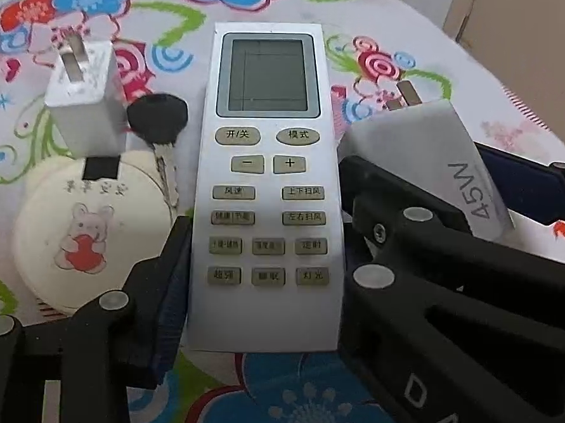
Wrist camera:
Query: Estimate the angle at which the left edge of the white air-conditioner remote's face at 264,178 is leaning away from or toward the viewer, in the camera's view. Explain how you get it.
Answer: Normal (right, down, forward): [0.06, -0.34, -0.94]
Result: Toward the viewer by 1°.
